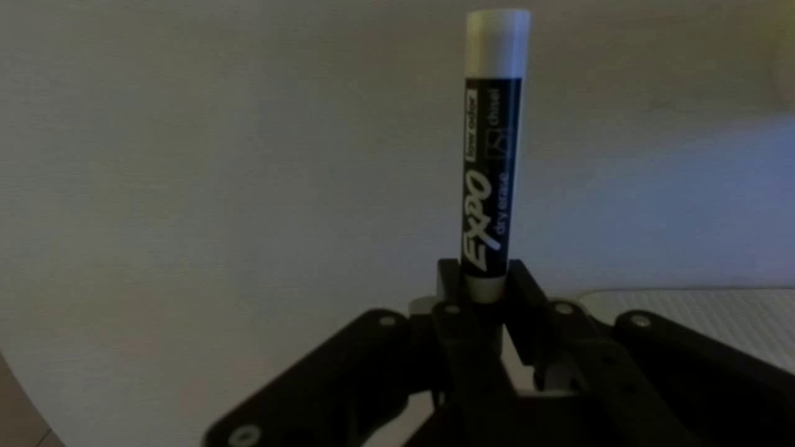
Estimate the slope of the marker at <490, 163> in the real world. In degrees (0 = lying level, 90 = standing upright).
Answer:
11 degrees.
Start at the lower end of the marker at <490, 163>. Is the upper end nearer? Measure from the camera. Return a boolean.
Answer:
True
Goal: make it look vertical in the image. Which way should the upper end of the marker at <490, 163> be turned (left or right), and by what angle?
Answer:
Turn it 4 degrees left.
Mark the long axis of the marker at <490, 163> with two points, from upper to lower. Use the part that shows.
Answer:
<500, 9> and <481, 302>
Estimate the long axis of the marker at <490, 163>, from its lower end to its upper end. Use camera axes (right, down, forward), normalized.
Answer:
x=-0.02, y=-0.92, z=-0.40
